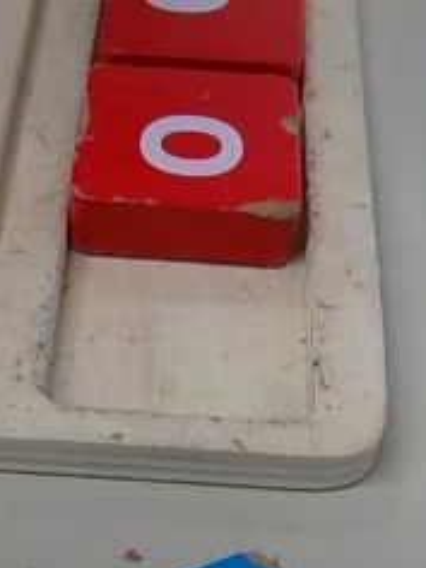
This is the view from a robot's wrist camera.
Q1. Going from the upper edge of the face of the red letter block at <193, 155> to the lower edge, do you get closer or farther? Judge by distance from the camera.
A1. Closer

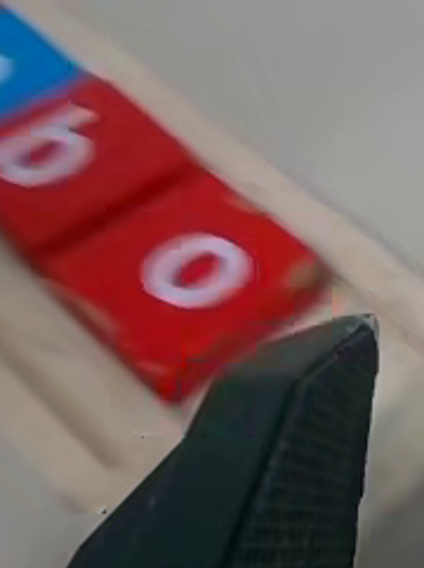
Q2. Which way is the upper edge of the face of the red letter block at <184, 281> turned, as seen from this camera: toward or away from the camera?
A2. Away from the camera

